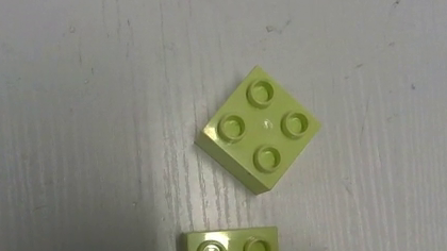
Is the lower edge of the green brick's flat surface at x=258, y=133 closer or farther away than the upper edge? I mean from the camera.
Closer

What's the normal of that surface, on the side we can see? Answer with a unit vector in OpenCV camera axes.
(0.13, -0.24, -0.96)

